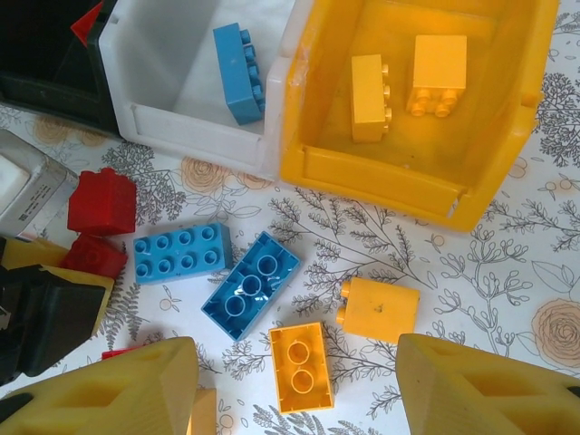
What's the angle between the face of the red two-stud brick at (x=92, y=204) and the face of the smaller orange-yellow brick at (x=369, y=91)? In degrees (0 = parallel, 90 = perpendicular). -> 2 deg.
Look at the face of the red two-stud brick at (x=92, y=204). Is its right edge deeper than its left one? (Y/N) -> N
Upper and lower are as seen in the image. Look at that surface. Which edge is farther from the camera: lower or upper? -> The upper edge.
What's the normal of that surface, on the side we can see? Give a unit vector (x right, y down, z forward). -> x=-0.15, y=-0.22, z=-0.96
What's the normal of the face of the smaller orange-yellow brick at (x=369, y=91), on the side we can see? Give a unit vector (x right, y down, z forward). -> x=-0.13, y=-0.22, z=-0.97
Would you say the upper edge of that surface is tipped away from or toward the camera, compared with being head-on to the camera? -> Away from the camera.
